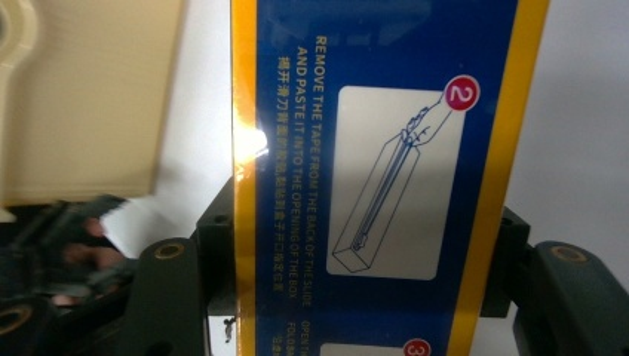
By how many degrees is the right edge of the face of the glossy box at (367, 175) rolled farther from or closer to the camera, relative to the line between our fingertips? closer to the camera by 2 degrees
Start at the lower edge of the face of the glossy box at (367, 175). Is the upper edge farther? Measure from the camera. nope
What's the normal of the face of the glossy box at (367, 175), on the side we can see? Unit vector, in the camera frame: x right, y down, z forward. (-0.04, 0.25, -0.97)
